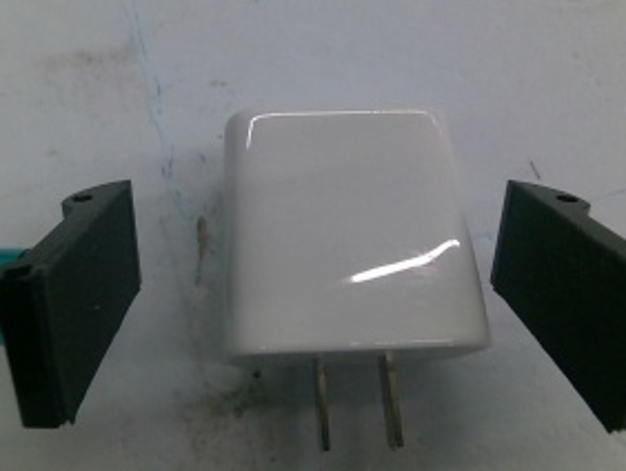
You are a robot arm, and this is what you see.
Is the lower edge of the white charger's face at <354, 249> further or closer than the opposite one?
Closer.
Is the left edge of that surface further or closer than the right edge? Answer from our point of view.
Closer.
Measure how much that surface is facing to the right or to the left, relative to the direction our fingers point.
0 deg.
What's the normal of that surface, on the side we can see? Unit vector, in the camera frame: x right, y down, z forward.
x=0.08, y=-0.38, z=-0.92
